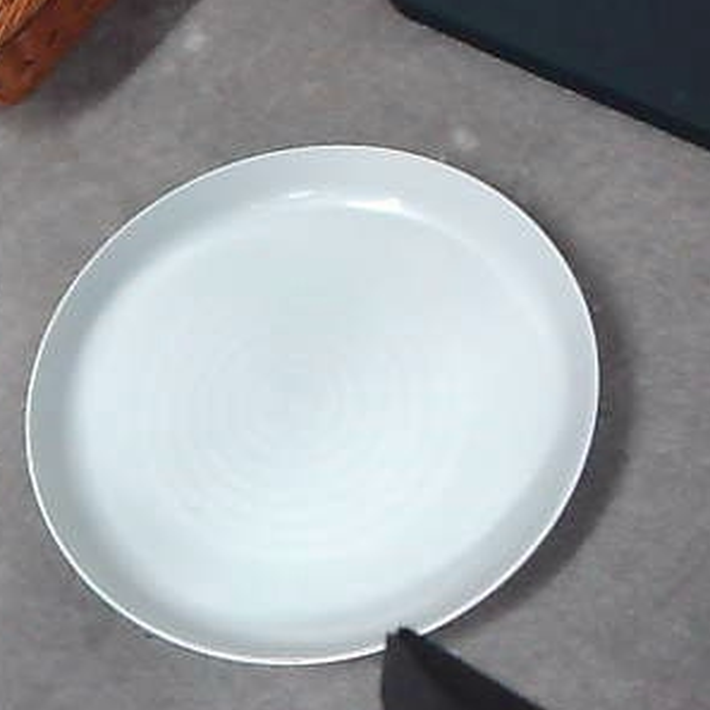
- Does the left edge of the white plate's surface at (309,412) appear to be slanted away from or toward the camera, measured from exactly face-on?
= Away.
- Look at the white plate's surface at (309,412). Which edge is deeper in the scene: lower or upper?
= Upper.
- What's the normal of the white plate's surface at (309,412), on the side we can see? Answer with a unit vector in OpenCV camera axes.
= x=-0.15, y=-0.43, z=-0.89
